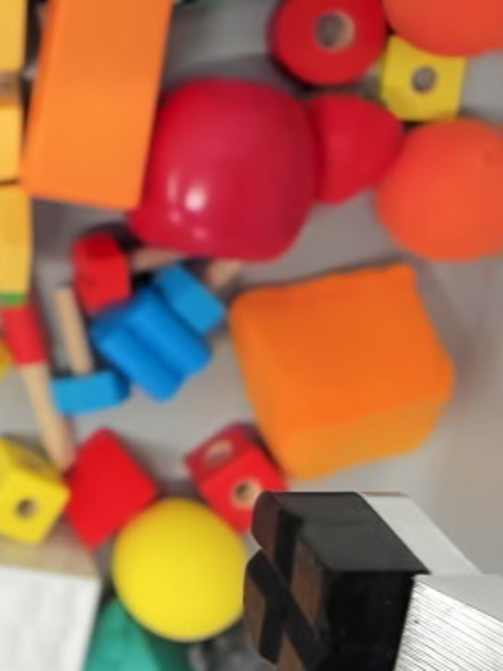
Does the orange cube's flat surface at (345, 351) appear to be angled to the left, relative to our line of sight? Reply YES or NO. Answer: NO
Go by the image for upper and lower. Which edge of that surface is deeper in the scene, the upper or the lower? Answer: The upper edge
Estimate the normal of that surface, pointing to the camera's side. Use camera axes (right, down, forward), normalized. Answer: x=0.37, y=-0.32, z=-0.87
